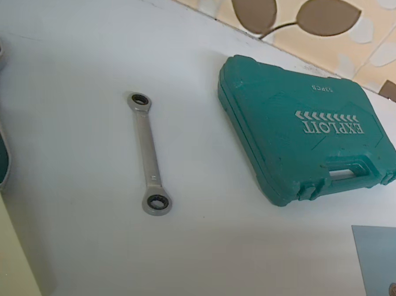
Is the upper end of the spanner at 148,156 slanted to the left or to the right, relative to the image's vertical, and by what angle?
10 degrees to the left.
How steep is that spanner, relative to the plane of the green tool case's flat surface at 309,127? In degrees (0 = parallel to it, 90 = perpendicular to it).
2 degrees.
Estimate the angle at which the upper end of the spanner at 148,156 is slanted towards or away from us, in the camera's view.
37 degrees away from us.
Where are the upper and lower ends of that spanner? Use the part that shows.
137,92 and 159,215
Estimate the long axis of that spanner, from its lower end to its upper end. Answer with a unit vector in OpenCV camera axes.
x=-0.12, y=-0.79, z=0.60
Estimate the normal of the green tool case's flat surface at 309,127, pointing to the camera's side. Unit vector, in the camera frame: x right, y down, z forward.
x=0.23, y=-0.58, z=-0.78
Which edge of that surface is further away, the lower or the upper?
The upper edge.
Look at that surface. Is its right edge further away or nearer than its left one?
Further away.
